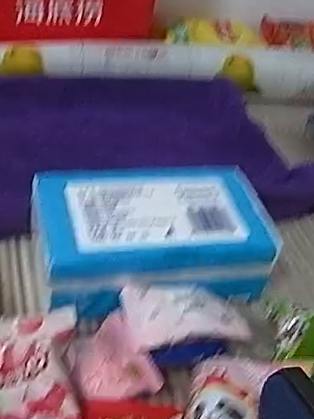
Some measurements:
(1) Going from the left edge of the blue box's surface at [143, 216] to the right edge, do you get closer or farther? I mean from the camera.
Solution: Farther
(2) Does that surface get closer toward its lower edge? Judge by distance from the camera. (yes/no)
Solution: Yes
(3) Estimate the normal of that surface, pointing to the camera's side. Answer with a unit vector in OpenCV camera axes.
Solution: [0.17, -0.75, -0.63]
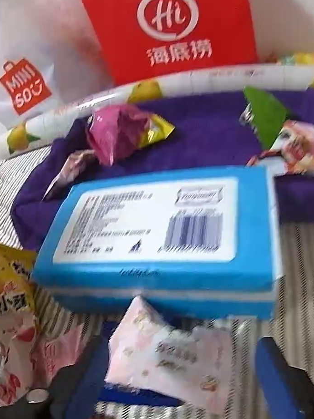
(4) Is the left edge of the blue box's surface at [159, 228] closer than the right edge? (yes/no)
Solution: No
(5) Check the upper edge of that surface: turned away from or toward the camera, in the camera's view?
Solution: Away
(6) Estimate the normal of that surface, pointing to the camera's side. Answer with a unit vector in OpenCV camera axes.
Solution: [-0.28, -0.68, -0.68]
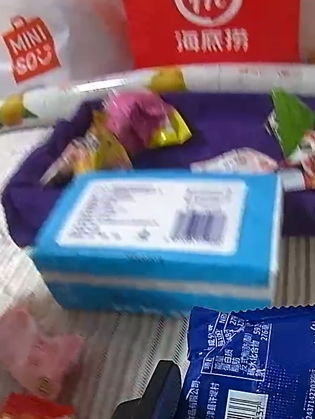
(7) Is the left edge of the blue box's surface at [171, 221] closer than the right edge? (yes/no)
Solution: No
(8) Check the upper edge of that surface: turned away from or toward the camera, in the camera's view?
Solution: Away
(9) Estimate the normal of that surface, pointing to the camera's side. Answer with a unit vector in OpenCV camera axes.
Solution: [-0.20, -0.74, -0.64]
